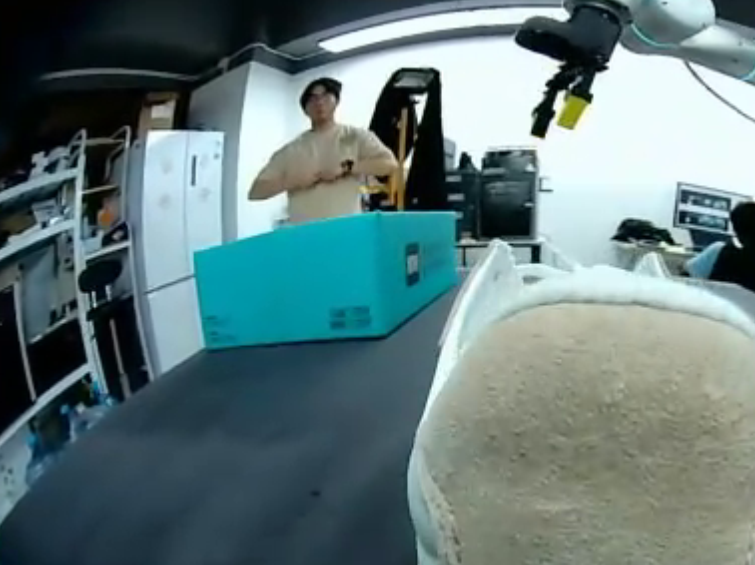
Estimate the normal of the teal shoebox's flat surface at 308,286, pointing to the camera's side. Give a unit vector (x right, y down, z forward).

[-0.39, 0.17, -0.90]

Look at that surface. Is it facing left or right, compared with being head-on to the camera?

Left

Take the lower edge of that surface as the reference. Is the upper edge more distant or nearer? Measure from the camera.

Nearer

